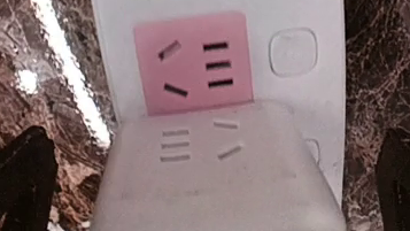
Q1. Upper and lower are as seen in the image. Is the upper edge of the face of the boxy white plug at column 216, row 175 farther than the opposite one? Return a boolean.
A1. true

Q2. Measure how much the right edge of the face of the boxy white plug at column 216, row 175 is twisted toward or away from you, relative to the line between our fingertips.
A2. 6° toward me

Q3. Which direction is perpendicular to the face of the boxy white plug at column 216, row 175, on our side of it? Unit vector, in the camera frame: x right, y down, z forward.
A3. (-0.12, -0.81, -0.57)

